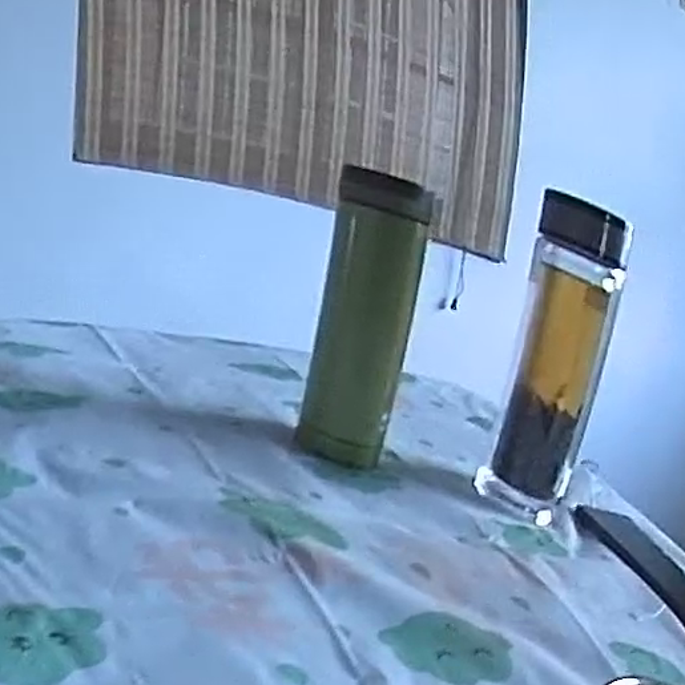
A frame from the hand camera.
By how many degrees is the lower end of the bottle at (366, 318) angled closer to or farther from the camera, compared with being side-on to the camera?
farther from the camera by 6 degrees
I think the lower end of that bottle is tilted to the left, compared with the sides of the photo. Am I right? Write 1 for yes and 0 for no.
1
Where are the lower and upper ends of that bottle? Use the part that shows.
(334, 462) and (388, 175)
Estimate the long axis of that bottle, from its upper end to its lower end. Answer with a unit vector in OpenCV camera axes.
x=-0.24, y=0.96, z=0.14
